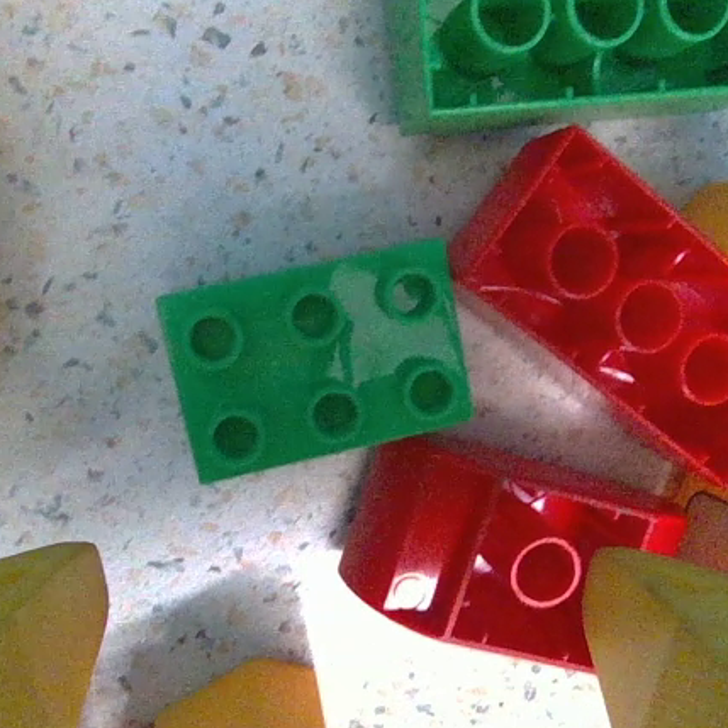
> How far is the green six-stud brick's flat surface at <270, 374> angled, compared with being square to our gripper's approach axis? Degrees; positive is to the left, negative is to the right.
-8
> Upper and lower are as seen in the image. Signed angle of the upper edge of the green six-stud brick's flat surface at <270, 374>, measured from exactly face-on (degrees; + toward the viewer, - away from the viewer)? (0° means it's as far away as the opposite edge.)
12
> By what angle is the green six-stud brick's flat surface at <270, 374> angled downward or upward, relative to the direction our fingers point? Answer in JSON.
{"direction": "up", "degrees": 18}
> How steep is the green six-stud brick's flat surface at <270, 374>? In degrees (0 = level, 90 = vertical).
2°.
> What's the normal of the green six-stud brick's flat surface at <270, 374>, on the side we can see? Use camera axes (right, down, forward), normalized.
(0.16, 0.18, -0.97)
